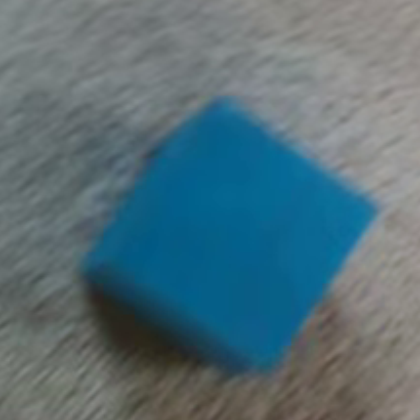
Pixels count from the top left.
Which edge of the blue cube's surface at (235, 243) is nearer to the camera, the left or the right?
the left edge

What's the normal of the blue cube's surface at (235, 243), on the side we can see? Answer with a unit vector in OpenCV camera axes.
[0.28, -0.13, -0.95]

